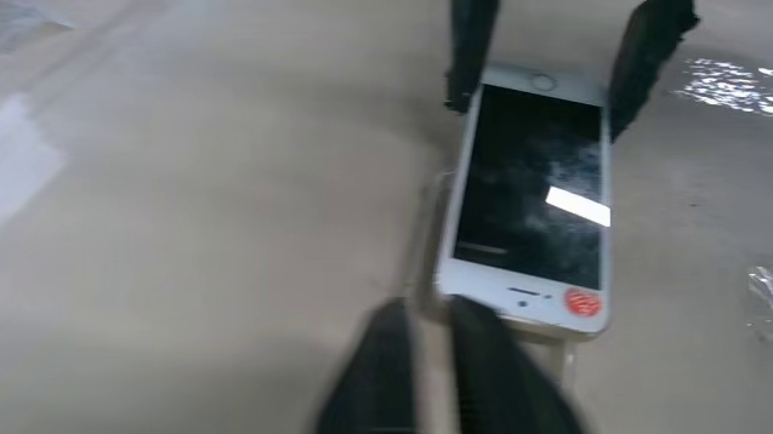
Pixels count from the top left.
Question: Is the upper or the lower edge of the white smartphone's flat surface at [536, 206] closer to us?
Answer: the lower edge

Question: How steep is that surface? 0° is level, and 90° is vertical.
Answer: 8°

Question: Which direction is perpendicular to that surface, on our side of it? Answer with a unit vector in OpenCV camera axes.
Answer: [0.01, -0.57, -0.82]

